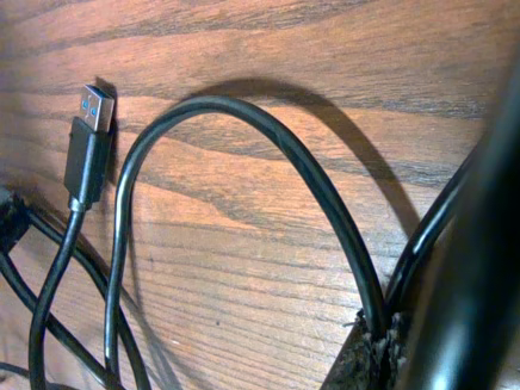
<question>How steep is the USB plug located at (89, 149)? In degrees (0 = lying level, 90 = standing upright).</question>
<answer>7°</answer>
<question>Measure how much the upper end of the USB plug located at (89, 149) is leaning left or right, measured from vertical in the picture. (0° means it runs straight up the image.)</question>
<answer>7° right</answer>
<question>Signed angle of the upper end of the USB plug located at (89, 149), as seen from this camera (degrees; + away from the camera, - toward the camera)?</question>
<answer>-25</answer>
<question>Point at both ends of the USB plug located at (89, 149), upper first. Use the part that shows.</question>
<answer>(97, 87) and (81, 211)</answer>
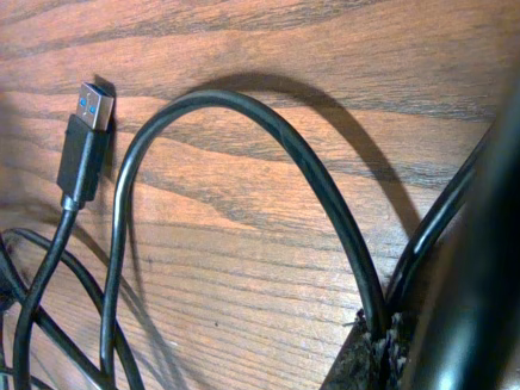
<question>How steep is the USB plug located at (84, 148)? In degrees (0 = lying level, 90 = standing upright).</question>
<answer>7°</answer>
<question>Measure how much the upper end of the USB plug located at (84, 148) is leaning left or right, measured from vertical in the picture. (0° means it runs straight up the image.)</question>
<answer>13° right</answer>
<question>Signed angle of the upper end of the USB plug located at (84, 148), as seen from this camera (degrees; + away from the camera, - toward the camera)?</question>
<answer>-31</answer>
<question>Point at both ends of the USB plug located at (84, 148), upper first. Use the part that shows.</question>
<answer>(98, 86) and (70, 209)</answer>
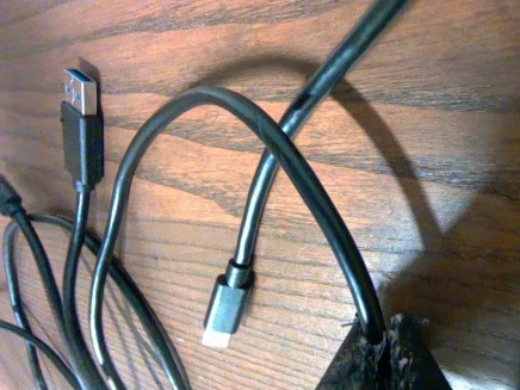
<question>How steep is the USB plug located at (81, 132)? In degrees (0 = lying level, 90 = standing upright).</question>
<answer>2°</answer>
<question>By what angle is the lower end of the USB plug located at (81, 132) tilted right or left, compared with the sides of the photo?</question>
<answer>5° right</answer>
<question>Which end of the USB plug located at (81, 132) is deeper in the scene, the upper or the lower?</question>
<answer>lower</answer>
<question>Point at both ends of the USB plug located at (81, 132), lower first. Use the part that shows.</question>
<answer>(87, 191) and (75, 69)</answer>
